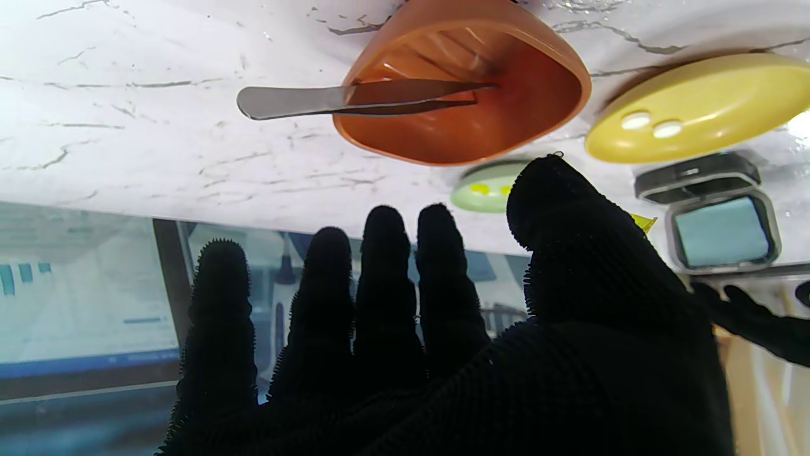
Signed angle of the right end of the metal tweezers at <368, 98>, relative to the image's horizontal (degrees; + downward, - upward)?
-3
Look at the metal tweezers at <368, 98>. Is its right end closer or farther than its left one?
farther
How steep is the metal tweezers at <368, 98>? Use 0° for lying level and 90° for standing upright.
25°
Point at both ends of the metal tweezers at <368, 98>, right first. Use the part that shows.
<496, 92> and <237, 106>
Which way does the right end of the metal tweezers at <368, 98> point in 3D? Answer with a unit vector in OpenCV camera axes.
x=0.74, y=-0.26, z=0.61
